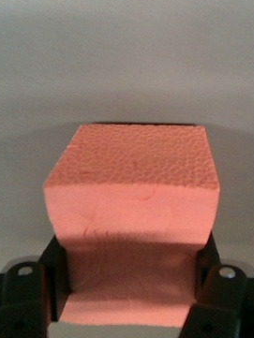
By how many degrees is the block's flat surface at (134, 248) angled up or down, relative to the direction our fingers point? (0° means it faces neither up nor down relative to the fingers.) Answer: Down by 13 degrees.
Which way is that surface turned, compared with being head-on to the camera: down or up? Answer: Down.
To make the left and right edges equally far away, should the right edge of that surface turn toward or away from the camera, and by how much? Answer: Turn it away from the camera by 4 degrees.
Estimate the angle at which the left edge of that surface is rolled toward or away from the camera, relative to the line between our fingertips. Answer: 0 degrees.
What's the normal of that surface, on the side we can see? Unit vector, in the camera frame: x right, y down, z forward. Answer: (-0.08, 0.45, -0.89)
